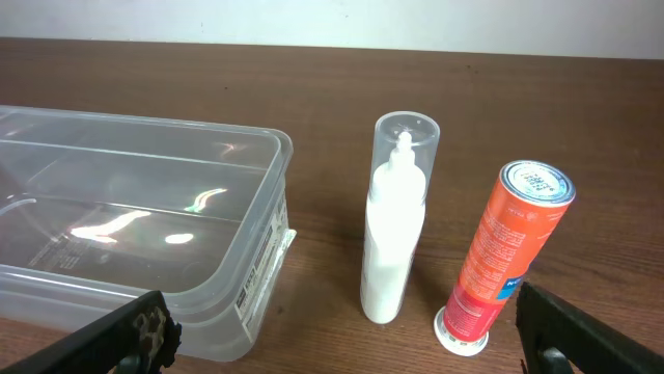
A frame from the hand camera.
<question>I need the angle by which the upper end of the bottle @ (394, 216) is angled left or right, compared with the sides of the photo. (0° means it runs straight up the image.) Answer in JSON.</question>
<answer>{"direction": "right", "degrees": 9}</answer>
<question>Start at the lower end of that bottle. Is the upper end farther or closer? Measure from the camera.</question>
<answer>Closer</answer>
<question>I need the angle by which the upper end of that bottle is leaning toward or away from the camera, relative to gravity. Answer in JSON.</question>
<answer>{"direction": "away", "degrees": 9}</answer>
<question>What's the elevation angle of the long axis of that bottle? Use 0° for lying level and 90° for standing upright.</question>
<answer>81 degrees</answer>
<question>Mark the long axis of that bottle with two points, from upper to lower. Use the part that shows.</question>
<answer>(409, 112) and (377, 323)</answer>
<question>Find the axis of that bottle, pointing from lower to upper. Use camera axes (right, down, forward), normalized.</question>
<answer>x=0.01, y=-0.81, z=-0.58</answer>
